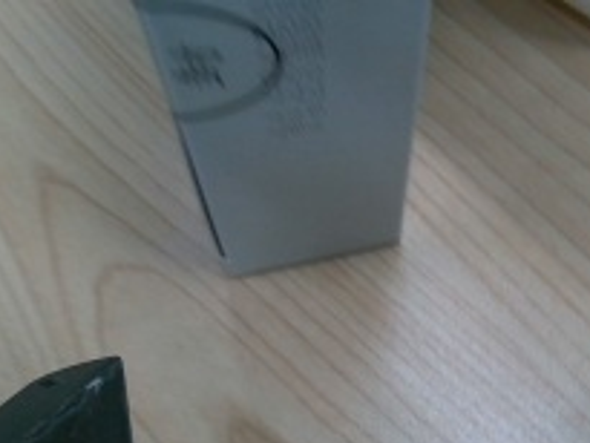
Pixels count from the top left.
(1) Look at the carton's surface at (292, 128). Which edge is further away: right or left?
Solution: right
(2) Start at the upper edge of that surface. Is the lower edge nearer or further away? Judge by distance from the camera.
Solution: further away
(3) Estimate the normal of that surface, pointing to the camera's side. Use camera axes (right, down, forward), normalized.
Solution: x=0.22, y=0.78, z=-0.58
